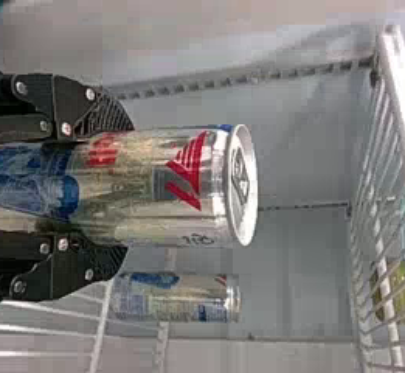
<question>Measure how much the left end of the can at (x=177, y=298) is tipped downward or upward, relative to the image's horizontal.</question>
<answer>1° up</answer>
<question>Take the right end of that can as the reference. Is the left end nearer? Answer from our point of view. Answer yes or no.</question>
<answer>No</answer>
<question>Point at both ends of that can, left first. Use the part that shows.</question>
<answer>(x=112, y=296) and (x=239, y=299)</answer>
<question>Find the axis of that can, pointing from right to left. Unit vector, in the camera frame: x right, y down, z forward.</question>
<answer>x=-0.98, y=0.00, z=0.18</answer>
